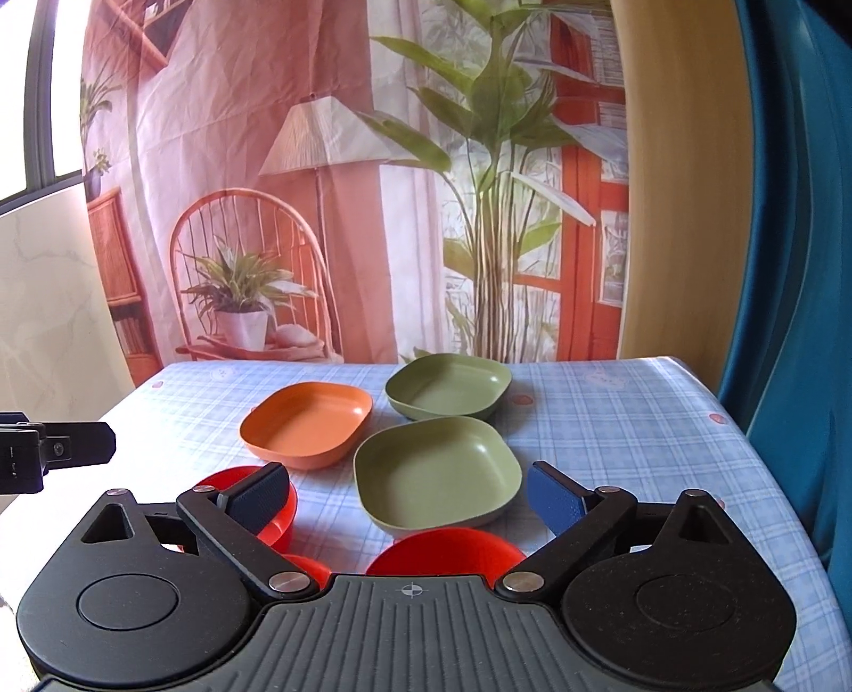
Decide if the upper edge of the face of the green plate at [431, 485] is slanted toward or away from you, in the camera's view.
away from me
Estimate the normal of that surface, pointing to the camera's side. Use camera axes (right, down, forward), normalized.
[-0.07, -0.90, -0.44]
